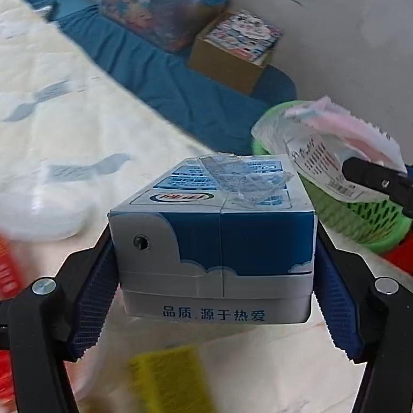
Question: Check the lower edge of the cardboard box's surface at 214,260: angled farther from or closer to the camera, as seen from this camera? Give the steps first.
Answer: Normal (right, down, forward): x=-0.21, y=0.30, z=-0.93
Result: farther

